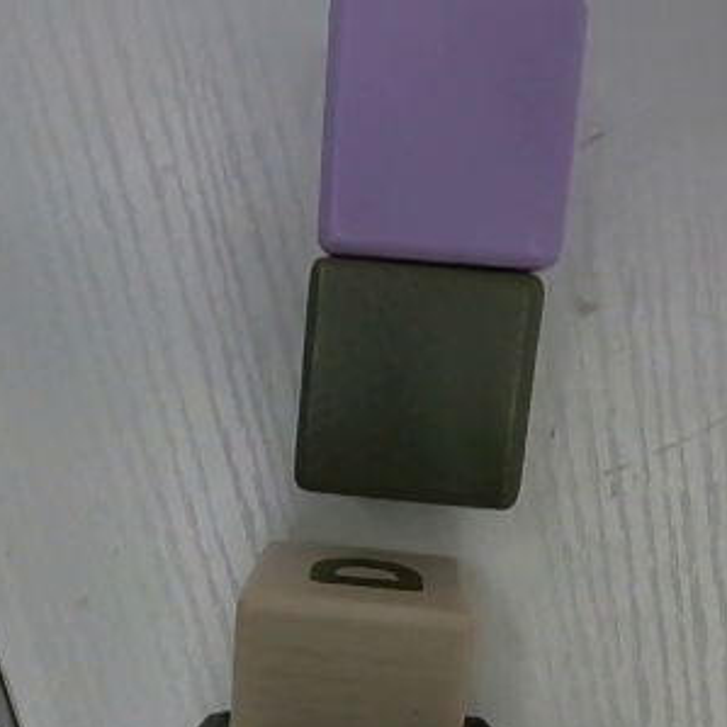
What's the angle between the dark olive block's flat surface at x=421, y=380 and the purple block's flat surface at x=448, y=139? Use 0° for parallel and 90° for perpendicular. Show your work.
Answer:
Normal (right, down, forward): (-0.07, 0.01, -1.00)
Other normal: (-0.05, -0.01, -1.00)
Result: 2 degrees.
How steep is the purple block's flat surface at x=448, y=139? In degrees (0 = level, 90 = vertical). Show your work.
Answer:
Normal (right, down, forward): (-0.05, -0.01, -1.00)
Up: (-0.03, 0.01, -1.00)
Result: 2 degrees.
